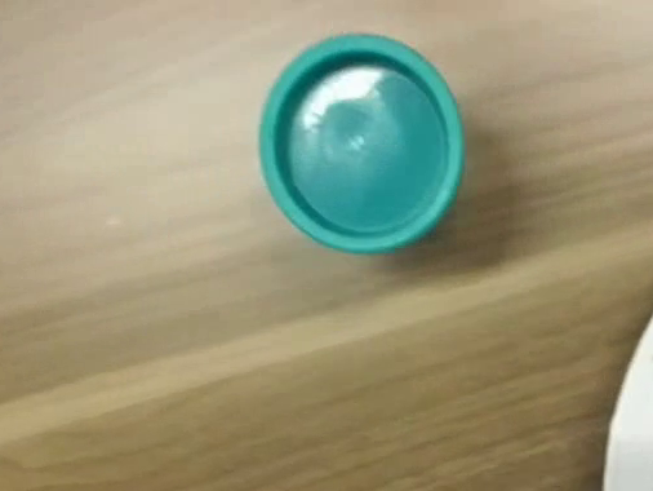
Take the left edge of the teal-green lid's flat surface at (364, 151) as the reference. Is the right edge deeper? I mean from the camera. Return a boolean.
false
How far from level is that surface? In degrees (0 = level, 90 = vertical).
1 degree
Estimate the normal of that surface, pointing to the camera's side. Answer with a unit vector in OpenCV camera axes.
x=-0.25, y=0.02, z=-0.97
